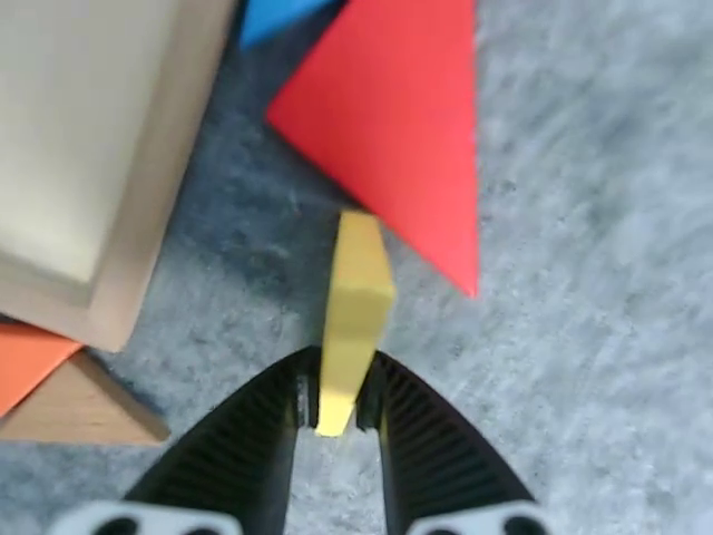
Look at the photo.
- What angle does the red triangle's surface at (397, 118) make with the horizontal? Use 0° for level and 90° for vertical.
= 2°.
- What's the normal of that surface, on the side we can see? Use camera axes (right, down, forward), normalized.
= x=-0.06, y=0.32, z=-0.95
